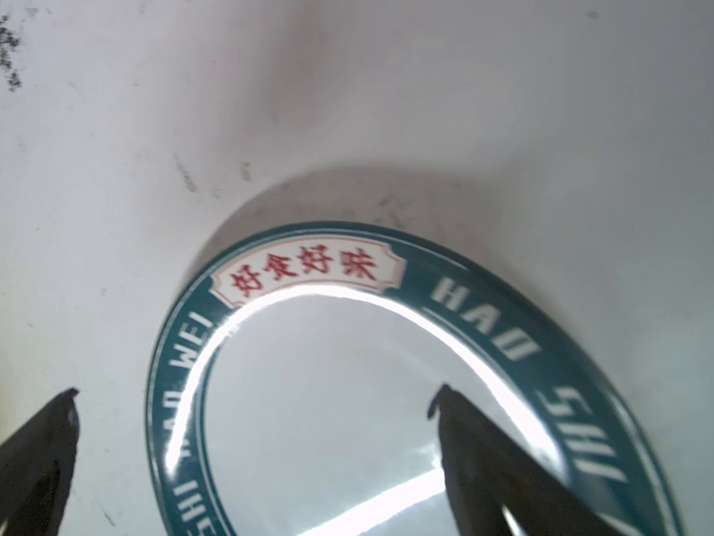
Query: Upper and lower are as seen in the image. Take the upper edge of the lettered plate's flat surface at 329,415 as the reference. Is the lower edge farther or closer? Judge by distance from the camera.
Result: Farther
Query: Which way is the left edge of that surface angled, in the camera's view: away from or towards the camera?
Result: Away
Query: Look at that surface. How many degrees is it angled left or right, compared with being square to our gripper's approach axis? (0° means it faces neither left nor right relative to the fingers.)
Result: 28° left
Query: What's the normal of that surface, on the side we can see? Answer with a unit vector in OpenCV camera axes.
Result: [-0.20, 0.21, -0.96]
